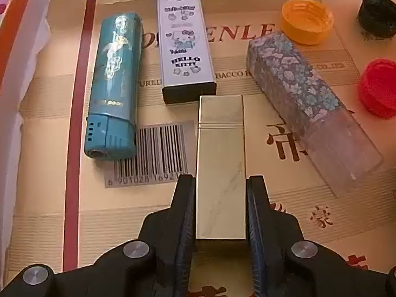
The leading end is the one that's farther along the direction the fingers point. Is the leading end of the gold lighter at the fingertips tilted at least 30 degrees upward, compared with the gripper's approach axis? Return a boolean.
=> True
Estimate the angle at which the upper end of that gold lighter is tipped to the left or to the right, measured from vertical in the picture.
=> Right by 2 degrees.
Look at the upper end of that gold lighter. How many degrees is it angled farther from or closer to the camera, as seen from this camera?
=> Farther by 23 degrees.
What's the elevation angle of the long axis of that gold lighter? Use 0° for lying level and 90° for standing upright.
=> 1 degree.
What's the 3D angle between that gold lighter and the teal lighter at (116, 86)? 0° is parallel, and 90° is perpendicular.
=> 7 degrees.
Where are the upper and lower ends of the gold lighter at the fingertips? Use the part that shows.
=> (223, 94) and (219, 240)
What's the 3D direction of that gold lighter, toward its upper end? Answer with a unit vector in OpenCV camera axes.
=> [0.07, -0.90, 0.43]
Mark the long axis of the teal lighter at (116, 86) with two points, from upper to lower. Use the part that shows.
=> (126, 11) and (109, 161)
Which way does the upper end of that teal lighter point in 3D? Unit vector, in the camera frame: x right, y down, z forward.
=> [-0.06, -0.90, 0.44]
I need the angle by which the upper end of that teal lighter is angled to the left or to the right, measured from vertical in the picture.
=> Right by 6 degrees.
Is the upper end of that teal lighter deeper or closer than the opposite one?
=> Deeper.
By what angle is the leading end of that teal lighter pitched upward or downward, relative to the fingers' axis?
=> Up by 40 degrees.
